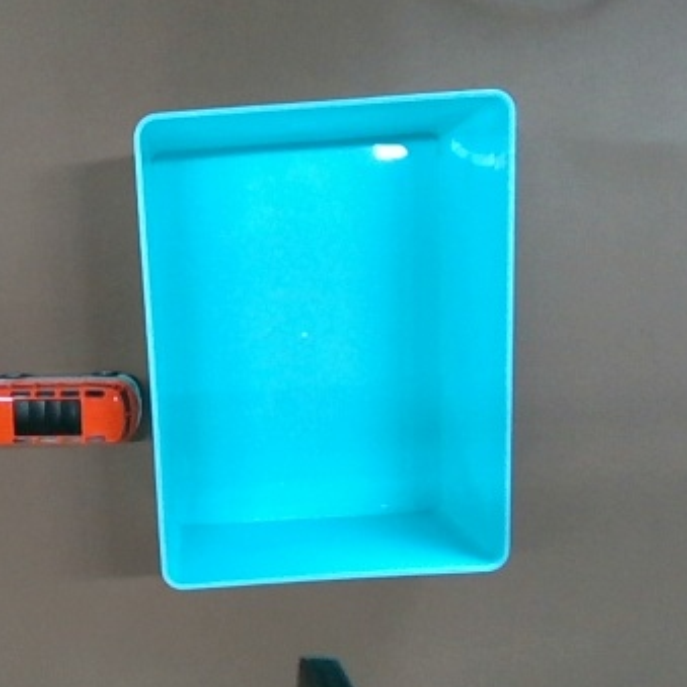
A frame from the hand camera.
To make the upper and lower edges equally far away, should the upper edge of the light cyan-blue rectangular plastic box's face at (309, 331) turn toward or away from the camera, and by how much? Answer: turn it away from the camera by 6°
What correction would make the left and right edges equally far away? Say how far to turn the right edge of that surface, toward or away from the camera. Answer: turn it toward the camera by 11°
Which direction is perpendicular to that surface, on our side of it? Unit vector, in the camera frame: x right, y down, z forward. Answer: (0.23, 0.11, -0.97)
